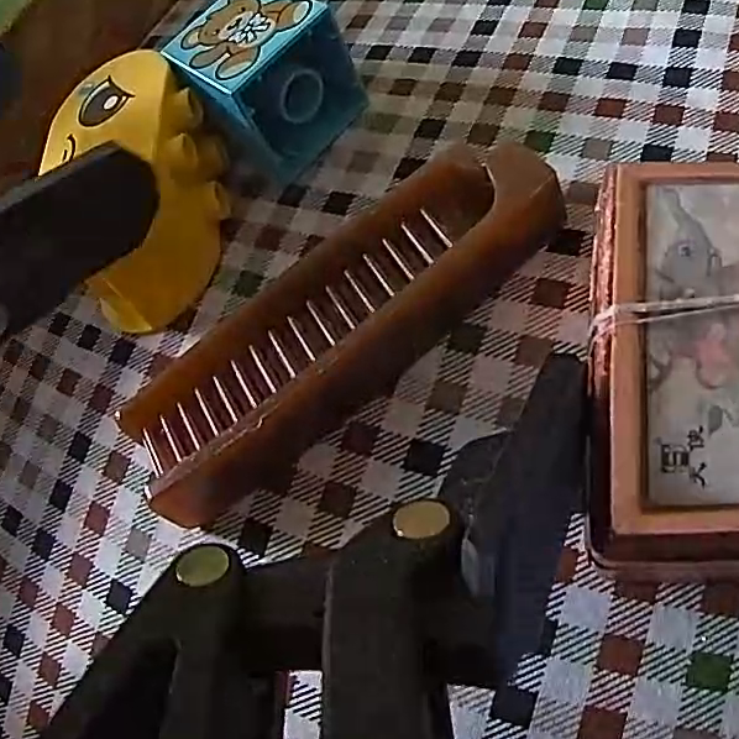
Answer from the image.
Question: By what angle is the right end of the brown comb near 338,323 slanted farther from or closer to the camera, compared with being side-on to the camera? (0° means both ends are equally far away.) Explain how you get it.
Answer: Ends: right 543,155; left 145,497
Axis, left to right (right, down, forward): (0.76, -0.65, -0.02)
Result: 1 degree closer

